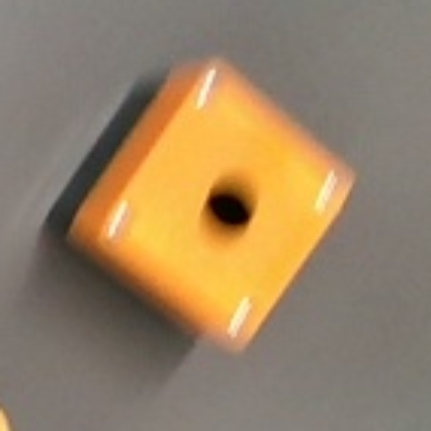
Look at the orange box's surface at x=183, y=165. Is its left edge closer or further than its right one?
Closer.
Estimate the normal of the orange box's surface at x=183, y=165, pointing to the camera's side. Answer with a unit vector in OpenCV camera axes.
(0.45, 0.02, -0.89)
